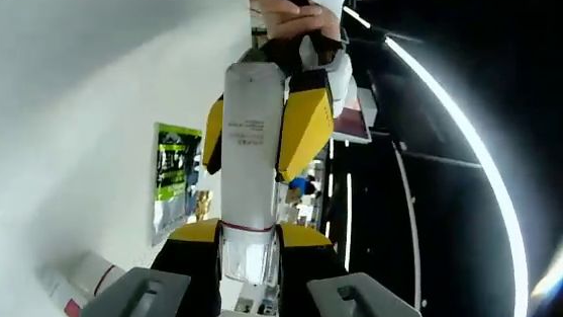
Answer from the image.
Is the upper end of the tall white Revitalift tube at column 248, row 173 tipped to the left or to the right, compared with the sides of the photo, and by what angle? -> Right by 2°
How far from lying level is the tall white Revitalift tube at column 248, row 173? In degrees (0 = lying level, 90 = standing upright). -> 4°
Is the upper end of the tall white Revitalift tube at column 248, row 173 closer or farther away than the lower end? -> Closer
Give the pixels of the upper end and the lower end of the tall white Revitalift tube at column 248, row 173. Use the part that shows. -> column 253, row 62 and column 244, row 282
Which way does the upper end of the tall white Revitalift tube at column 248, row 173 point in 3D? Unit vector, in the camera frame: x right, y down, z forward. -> x=0.05, y=-0.99, z=-0.13
